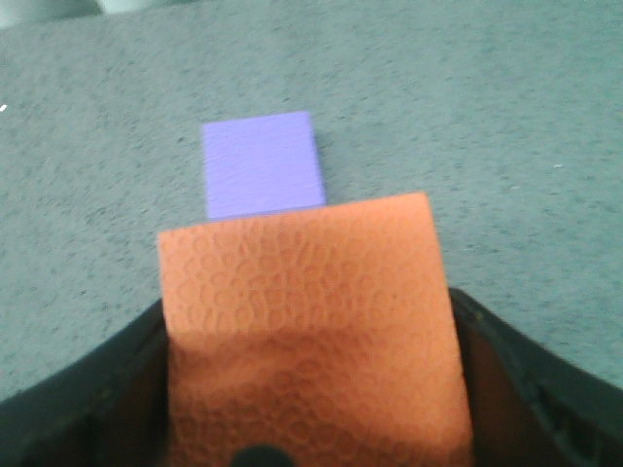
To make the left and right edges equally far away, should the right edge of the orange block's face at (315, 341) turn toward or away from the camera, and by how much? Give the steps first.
Normal (right, down, forward): [0.05, -0.21, -0.98]
Result: Turn it toward the camera by 3°
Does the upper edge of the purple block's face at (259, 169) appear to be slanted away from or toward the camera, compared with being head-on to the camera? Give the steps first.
Normal (right, down, forward): [-0.05, -0.40, -0.92]
Result: Away
